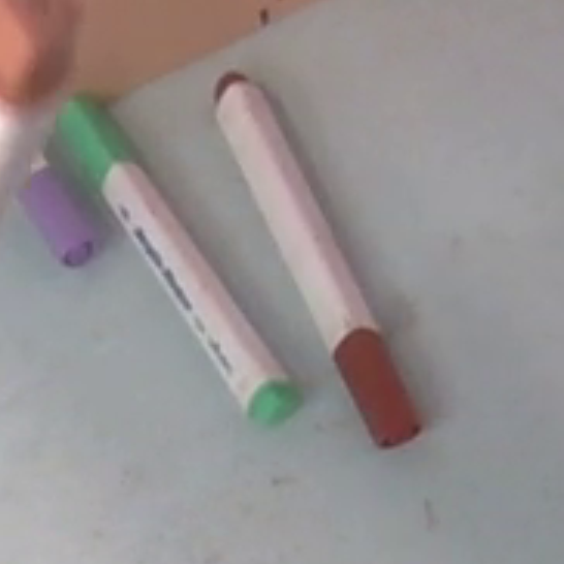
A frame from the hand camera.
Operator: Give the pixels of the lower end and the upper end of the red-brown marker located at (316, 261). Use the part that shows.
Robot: (403, 442) and (226, 77)
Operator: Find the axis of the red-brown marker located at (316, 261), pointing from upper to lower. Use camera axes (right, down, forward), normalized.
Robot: (0.39, 0.78, -0.50)
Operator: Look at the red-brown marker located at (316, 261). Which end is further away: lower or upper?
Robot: Upper.
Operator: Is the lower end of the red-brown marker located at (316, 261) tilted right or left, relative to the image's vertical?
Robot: Right.
